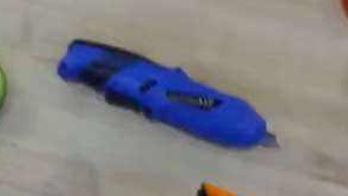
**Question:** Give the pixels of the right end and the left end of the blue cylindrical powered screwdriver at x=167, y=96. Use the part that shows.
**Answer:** x=277, y=143 and x=64, y=51

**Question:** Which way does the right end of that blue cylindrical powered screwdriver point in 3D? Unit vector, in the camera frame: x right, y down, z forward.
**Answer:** (0.91, 0.41, -0.05)

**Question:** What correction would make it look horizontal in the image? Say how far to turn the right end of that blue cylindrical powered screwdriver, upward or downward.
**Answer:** Turn it up by 23°.

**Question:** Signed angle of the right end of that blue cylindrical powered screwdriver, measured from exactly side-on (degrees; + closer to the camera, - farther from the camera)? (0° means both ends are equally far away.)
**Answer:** 4

